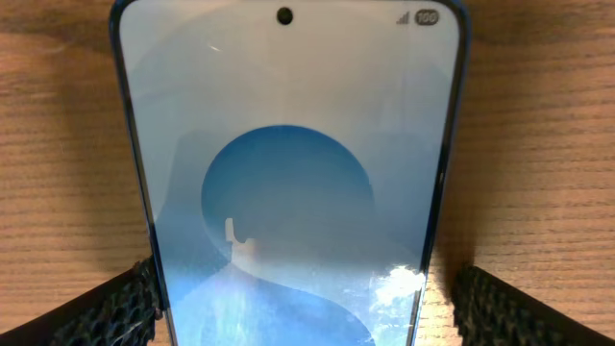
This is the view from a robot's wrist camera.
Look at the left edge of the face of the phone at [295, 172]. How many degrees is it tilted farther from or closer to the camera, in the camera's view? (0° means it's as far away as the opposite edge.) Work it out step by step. Normal (right, down, forward): x=-0.03, y=0.36, z=-0.93
Result: Farther from the camera by 4 deg.
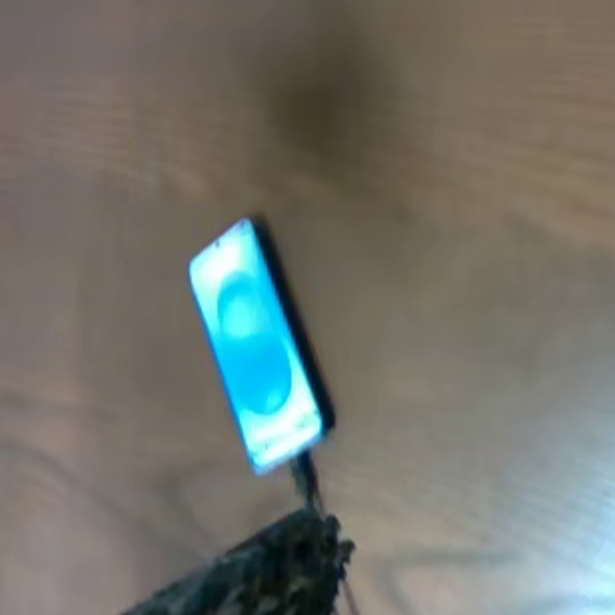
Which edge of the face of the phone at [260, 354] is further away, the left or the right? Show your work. Normal (right, down, forward): x=-0.76, y=0.01, z=-0.65
Result: The left edge.
